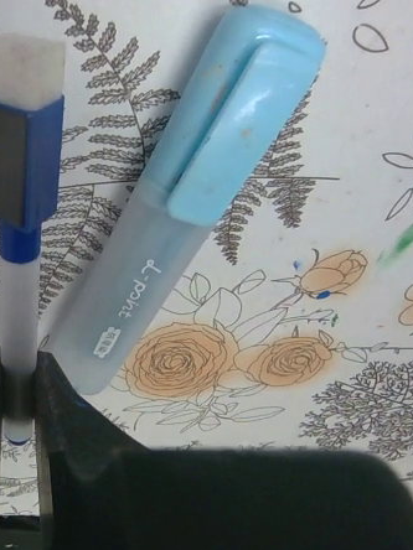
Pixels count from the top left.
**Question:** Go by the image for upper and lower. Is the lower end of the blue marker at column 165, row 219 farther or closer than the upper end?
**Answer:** farther

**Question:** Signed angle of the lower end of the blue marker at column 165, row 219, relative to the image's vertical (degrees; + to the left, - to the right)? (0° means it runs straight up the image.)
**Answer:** 29

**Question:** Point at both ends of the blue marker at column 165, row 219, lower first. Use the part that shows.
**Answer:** column 71, row 386 and column 281, row 12

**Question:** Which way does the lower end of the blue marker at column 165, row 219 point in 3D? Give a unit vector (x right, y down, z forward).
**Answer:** x=-0.47, y=0.72, z=0.52

